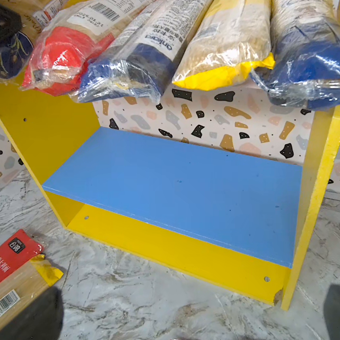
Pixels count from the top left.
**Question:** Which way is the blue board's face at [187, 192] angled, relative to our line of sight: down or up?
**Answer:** Up

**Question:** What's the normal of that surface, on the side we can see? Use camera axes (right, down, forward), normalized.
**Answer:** [-0.14, -0.72, -0.68]

